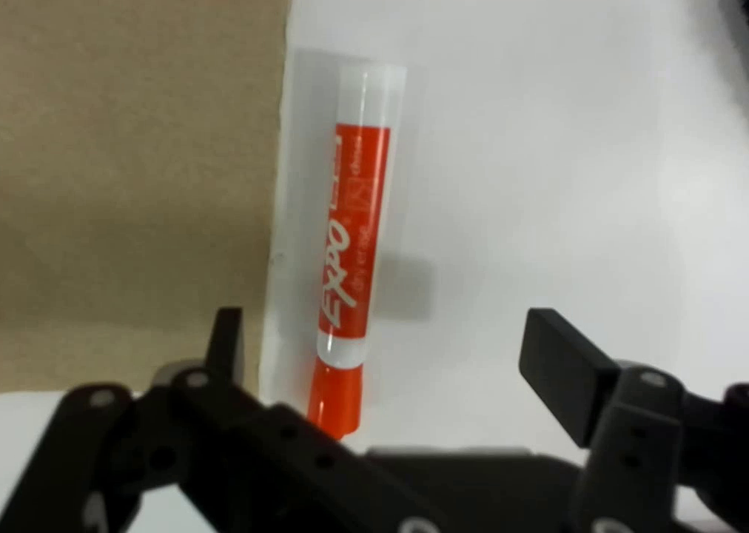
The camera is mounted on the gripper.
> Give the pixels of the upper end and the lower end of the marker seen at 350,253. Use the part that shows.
369,62 and 332,438
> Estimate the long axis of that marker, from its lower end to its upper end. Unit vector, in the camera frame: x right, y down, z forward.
[0.10, -0.95, -0.28]
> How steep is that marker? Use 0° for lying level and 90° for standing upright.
0°
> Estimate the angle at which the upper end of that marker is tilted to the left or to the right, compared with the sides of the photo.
Right by 6°
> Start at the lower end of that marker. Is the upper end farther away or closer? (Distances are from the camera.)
Closer
